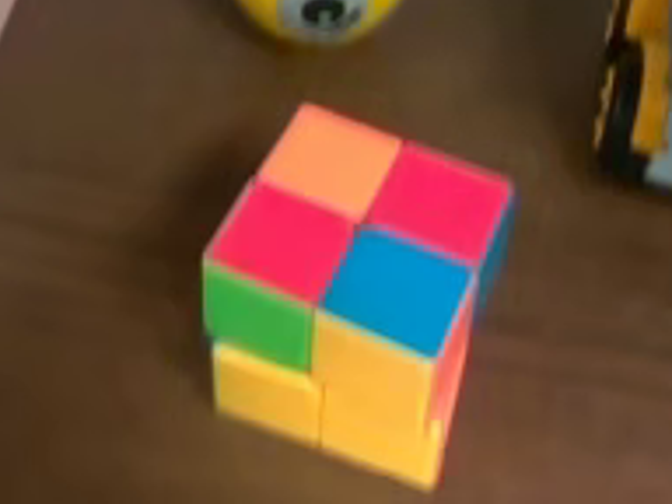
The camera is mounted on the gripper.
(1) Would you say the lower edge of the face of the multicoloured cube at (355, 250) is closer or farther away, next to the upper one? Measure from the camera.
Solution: Closer.
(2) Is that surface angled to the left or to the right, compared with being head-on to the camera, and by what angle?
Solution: To the right by 6 degrees.
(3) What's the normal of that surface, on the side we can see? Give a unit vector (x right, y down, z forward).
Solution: [0.07, -0.60, -0.80]
